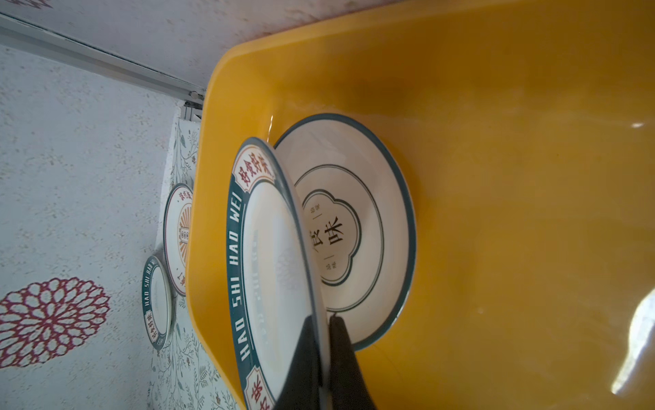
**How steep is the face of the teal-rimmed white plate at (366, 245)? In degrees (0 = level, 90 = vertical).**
2 deg

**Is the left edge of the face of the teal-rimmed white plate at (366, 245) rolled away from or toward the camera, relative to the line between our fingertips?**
away from the camera

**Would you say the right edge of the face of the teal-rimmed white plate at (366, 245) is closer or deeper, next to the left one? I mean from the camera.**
closer

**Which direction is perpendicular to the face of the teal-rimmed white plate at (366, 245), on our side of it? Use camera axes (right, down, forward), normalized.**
[-0.65, 0.02, -0.76]

